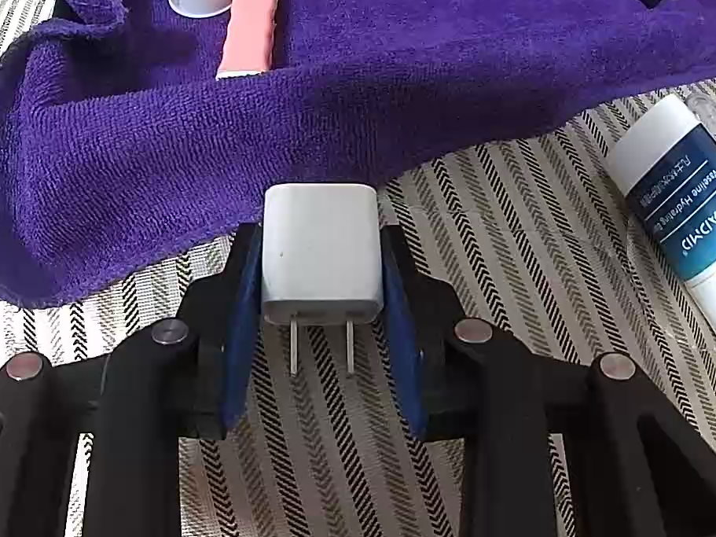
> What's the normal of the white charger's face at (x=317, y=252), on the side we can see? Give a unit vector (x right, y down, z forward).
[0.06, -0.29, -0.95]
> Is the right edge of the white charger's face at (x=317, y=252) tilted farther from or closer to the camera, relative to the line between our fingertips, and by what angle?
1 degree closer.
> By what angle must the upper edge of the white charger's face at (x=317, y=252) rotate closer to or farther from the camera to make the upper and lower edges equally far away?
Turn it 19 degrees closer to the camera.
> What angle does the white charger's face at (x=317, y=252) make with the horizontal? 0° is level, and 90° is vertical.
3 degrees.
